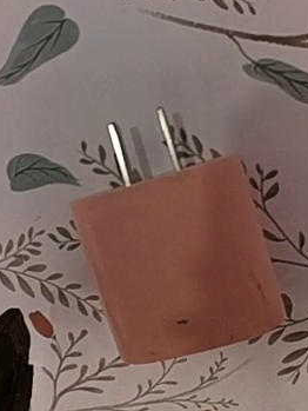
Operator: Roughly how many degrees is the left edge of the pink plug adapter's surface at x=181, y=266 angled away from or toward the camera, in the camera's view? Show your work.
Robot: Normal (right, down, forward): x=-0.08, y=0.10, z=-0.99
Result: Away by 1 deg
